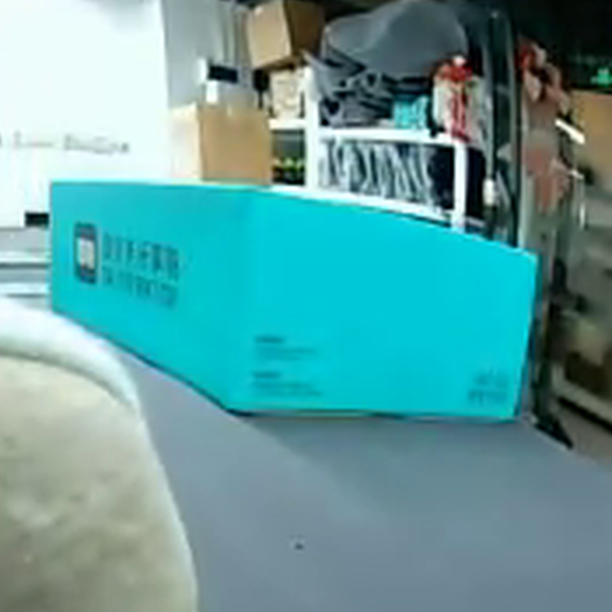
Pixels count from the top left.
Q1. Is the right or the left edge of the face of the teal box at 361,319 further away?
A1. The right edge.

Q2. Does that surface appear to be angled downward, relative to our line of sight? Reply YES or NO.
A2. YES

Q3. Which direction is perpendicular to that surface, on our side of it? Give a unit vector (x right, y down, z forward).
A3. x=0.60, y=0.19, z=-0.78

